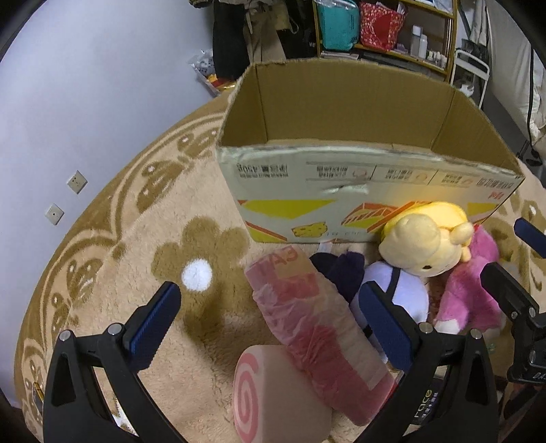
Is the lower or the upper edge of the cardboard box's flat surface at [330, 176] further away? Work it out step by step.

Normal (right, down, forward): (-0.05, 0.89, -0.46)
Result: Lower

